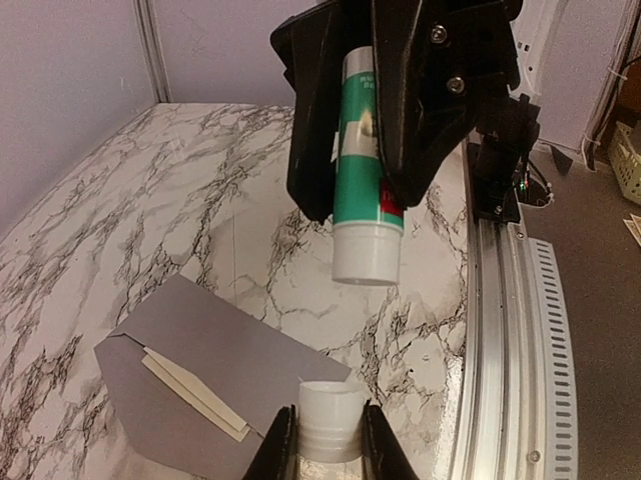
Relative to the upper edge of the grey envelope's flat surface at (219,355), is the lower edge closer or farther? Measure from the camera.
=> closer
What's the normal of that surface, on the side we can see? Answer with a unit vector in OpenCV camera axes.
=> x=-0.01, y=-0.69, z=-0.73
